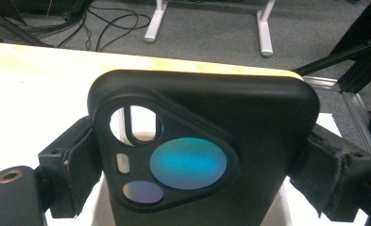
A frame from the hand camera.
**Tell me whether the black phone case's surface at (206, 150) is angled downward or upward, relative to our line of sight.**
down

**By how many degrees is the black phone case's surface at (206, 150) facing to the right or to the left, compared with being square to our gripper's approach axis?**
left by 3 degrees

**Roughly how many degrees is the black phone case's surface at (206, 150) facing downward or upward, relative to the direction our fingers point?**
down by 9 degrees

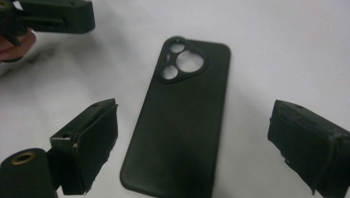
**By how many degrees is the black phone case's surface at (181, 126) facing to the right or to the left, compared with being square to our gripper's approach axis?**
left by 8 degrees

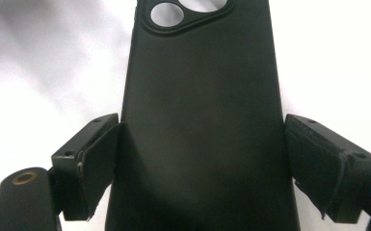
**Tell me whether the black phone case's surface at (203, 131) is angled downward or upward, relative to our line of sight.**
up

